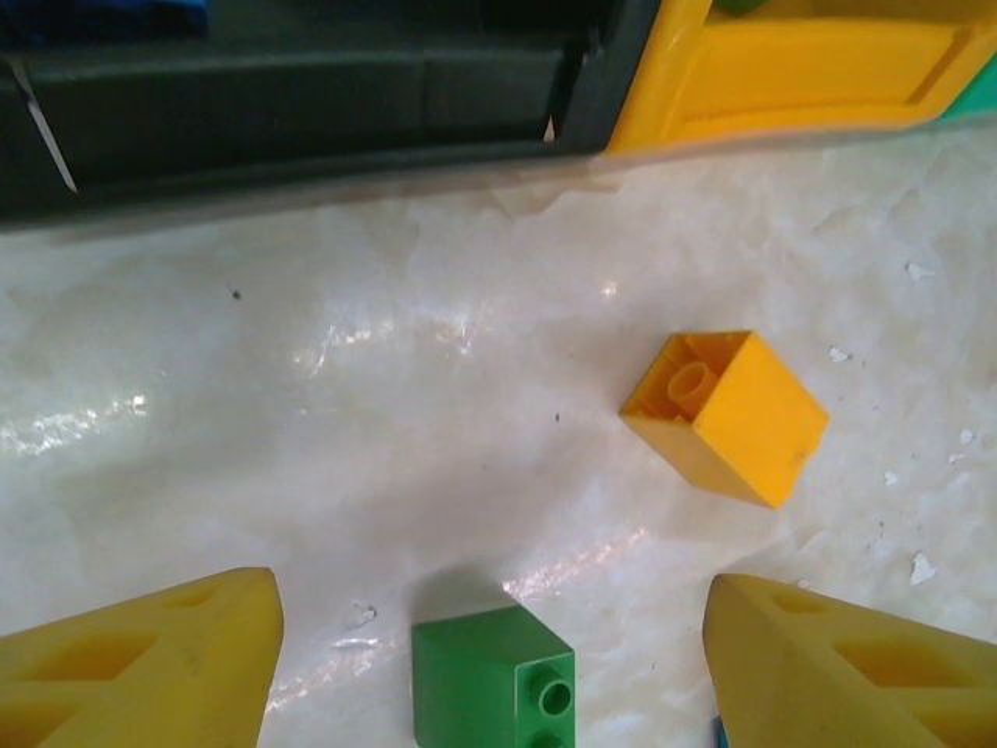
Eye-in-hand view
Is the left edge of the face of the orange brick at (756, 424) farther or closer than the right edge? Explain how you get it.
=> Normal (right, down, forward): [0.39, 0.02, -0.92]
Result: closer
